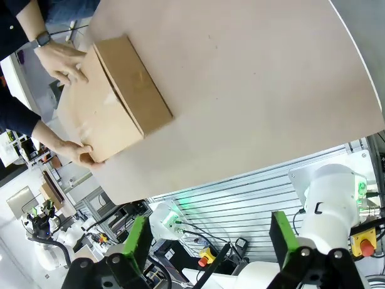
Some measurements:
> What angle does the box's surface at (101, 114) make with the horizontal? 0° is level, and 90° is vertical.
2 deg.
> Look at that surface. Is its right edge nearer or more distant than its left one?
Nearer.
